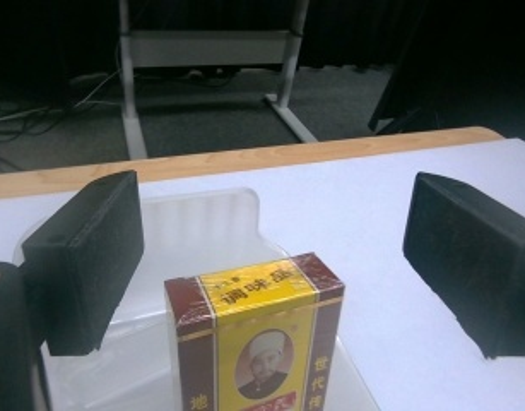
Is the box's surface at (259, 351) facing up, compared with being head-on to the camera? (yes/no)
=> No
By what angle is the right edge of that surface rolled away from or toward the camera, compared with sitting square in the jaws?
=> 21 degrees away from the camera
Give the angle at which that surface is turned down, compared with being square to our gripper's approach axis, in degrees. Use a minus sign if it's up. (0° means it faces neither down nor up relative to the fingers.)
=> 7
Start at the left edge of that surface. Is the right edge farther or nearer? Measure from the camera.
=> Farther
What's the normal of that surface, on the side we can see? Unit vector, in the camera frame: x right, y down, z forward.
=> [0.39, 0.39, -0.83]
